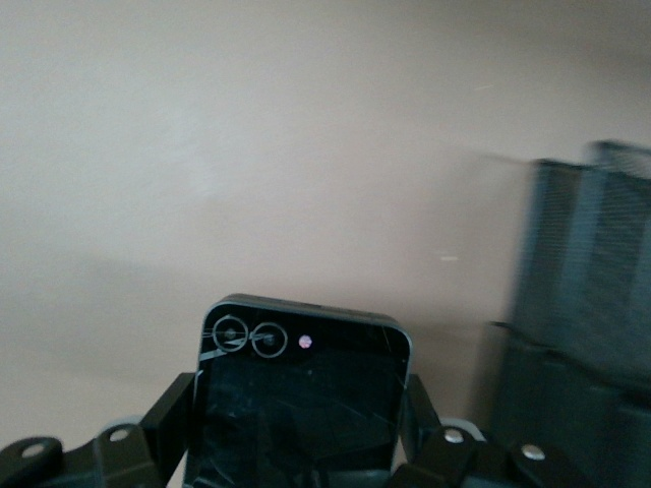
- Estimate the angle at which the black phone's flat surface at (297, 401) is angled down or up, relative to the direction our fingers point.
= Up by 4°
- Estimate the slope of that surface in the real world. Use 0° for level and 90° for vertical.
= 3°
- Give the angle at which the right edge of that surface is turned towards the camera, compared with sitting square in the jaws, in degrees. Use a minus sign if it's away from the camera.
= 1
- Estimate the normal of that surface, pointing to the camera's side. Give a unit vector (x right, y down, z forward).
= (-0.01, 0.04, -1.00)
